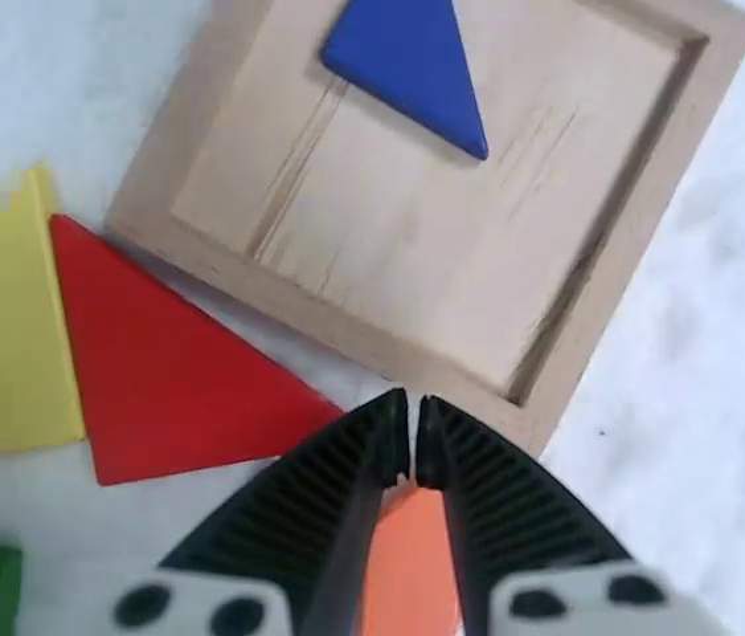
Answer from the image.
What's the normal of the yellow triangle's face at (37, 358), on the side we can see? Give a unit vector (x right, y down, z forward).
(-0.05, -0.01, -1.00)
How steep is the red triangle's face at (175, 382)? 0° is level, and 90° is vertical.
1 degree
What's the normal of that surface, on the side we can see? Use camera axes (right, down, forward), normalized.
(-0.06, 0.03, -1.00)
